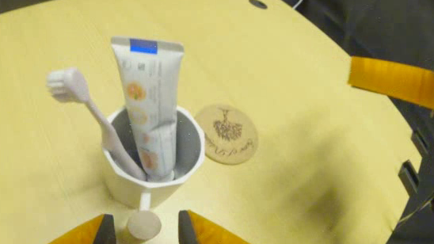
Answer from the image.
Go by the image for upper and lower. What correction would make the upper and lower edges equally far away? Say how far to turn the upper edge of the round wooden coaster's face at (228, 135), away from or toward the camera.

Turn it 30 degrees toward the camera.

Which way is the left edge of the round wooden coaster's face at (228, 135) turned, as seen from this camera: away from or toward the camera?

Toward the camera.

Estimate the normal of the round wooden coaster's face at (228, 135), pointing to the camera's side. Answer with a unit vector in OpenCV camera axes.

[0.38, -0.51, -0.77]

